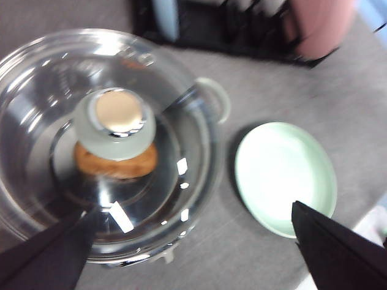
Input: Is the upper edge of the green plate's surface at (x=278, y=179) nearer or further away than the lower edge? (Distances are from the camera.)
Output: Further away
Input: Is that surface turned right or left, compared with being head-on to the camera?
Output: Right
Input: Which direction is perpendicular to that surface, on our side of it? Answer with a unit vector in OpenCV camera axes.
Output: x=0.32, y=-0.32, z=-0.89
